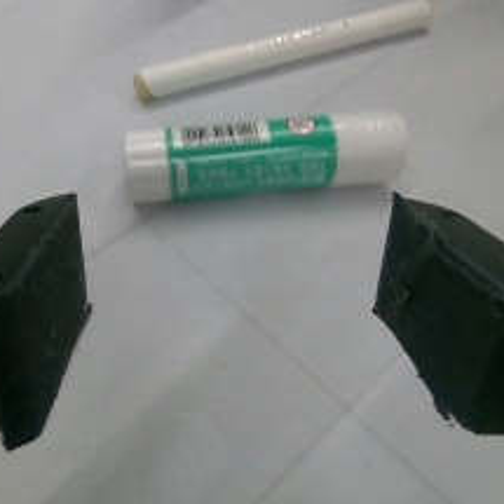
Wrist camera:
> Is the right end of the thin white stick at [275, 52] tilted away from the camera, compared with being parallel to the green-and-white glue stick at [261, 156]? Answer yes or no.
yes
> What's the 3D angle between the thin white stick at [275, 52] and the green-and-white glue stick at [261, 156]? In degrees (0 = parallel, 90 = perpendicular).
15°
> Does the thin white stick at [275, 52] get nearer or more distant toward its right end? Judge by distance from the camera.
more distant
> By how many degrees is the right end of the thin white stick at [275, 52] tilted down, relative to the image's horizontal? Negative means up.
-13
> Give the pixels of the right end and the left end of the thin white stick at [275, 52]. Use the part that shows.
[433, 16] and [134, 85]
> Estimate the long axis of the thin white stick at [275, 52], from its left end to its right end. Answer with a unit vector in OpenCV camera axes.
(0.91, -0.29, 0.31)
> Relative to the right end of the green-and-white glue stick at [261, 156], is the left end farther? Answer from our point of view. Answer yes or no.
no
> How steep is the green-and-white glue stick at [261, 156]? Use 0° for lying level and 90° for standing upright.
1°
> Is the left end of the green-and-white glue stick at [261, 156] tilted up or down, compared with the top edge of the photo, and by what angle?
down by 5°
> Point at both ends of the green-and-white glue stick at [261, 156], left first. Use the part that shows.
[125, 169] and [406, 144]
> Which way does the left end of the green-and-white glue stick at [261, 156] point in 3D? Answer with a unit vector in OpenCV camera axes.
(-0.98, 0.10, -0.16)
